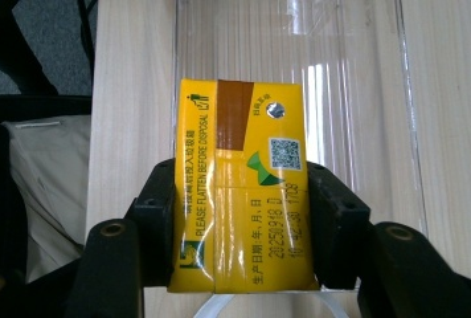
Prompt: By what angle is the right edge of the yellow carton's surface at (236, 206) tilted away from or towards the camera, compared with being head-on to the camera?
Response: Away by 6°

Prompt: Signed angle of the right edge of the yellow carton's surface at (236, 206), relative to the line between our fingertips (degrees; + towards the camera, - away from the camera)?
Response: -1

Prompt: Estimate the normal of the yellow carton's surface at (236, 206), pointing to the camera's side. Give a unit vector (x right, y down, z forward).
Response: x=0.11, y=-0.18, z=-0.98

